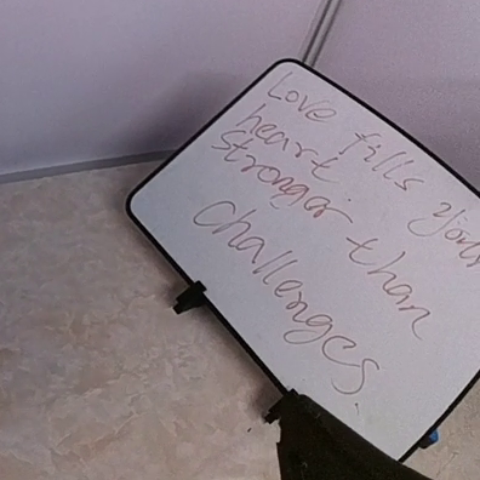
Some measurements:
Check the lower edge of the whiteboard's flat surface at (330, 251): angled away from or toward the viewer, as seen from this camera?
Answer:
toward the viewer
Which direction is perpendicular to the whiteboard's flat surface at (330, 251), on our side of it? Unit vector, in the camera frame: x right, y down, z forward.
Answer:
[-0.13, -0.36, -0.93]
